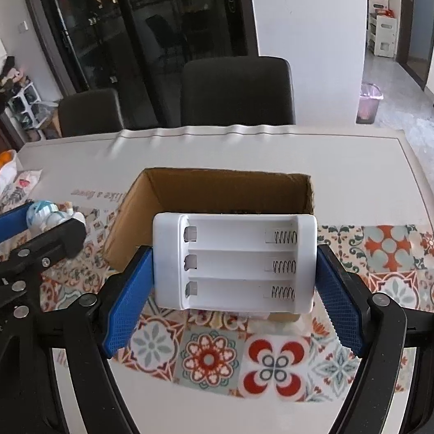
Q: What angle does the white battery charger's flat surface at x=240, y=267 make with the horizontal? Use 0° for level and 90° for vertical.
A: 35 degrees
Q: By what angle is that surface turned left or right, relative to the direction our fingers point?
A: Left by 6 degrees
